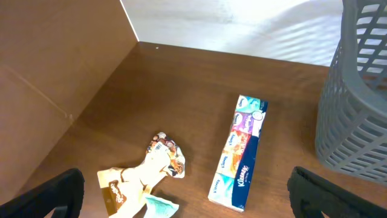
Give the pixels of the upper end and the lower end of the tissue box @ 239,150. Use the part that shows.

253,97 and 224,206

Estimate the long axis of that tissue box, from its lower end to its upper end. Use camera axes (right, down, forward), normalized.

(0.35, -0.82, 0.45)

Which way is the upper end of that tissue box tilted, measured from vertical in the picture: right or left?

Right

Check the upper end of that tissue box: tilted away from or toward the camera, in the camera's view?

Away from the camera

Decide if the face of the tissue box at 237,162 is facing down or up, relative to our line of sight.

Up

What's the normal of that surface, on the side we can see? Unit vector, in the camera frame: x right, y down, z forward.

(-0.15, -0.54, -0.83)

